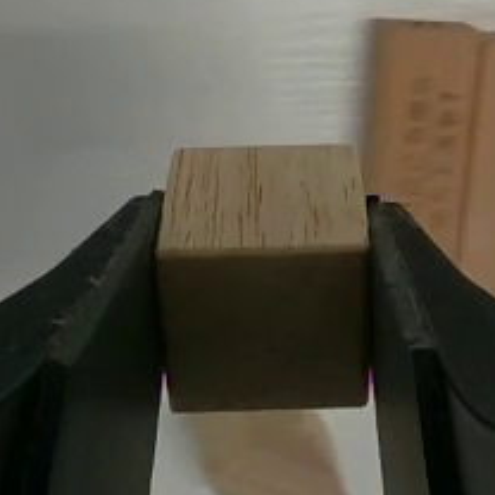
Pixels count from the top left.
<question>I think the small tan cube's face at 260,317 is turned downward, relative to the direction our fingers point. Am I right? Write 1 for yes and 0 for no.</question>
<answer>0</answer>
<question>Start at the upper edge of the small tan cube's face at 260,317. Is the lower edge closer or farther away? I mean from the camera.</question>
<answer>Farther away</answer>
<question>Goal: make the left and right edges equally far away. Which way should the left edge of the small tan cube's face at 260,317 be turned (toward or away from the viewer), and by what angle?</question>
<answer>Turn it 5 degrees toward the viewer</answer>
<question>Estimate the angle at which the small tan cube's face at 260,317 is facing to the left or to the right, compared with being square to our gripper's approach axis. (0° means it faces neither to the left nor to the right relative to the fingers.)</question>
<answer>2 degrees to the left</answer>
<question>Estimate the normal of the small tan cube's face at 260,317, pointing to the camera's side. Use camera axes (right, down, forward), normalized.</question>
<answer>x=-0.08, y=0.58, z=-0.81</answer>
